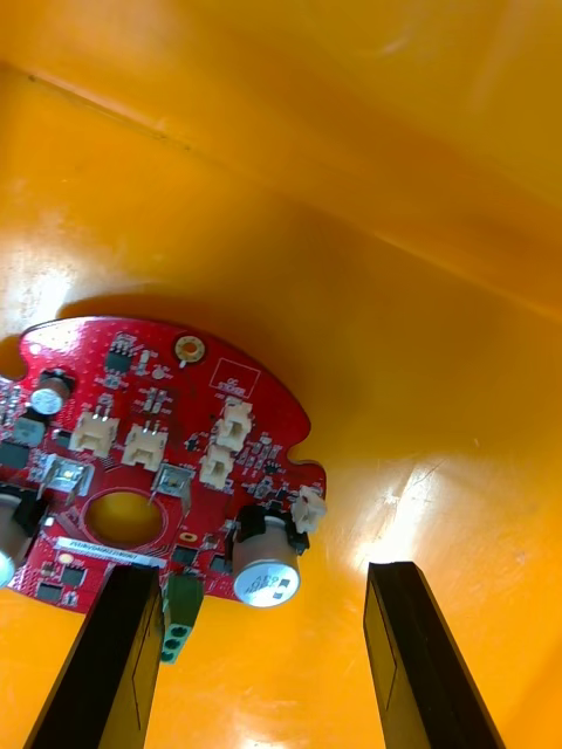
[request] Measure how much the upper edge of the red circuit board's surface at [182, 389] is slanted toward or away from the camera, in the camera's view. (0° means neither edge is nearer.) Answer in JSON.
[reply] {"direction": "toward", "degrees": 28}
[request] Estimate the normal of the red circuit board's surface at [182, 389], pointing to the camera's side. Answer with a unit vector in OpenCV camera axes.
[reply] [0.11, 0.45, -0.89]
